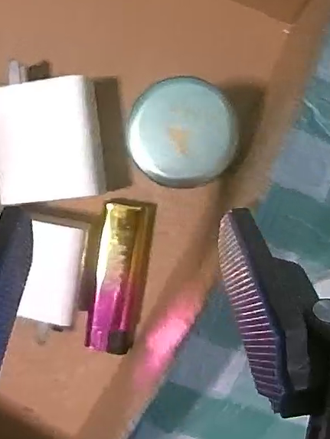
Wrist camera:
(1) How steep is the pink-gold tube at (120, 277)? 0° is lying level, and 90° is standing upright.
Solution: 2 degrees
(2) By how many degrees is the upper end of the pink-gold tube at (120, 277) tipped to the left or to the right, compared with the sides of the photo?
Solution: 9 degrees right
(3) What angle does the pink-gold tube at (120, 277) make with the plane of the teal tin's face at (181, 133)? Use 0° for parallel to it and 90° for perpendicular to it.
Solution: 4 degrees
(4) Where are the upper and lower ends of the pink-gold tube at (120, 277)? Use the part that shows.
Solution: (133, 200) and (108, 354)
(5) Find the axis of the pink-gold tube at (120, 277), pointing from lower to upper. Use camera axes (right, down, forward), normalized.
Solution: (0.15, -0.99, -0.06)
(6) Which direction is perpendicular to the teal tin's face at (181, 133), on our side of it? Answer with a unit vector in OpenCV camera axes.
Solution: (-0.05, 0.12, -0.99)
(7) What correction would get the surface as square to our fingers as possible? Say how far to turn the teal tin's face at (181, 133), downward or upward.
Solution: turn it 22 degrees down
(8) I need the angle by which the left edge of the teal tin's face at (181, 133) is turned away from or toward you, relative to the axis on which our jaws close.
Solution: 8 degrees away
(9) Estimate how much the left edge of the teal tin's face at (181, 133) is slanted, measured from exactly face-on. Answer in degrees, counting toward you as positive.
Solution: -1
